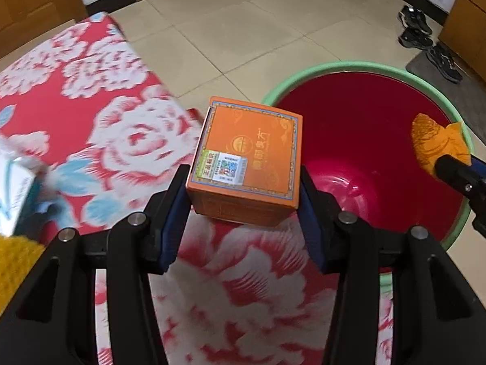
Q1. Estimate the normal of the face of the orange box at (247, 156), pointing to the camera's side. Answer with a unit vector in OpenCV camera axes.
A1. x=0.13, y=-0.29, z=-0.95

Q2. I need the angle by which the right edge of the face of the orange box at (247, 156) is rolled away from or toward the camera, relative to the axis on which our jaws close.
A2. away from the camera by 7°

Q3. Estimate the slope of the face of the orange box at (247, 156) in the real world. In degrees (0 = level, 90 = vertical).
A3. 9°

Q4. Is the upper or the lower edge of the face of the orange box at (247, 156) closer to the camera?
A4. the lower edge

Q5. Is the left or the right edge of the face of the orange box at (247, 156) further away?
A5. the right edge

